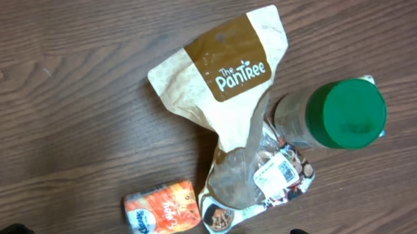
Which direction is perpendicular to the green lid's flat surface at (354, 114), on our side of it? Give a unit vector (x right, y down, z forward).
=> [0.31, -0.07, -0.95]
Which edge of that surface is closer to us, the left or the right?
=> the left edge
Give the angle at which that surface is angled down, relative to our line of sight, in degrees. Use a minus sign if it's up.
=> -4
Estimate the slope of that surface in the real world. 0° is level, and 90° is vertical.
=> 1 degree
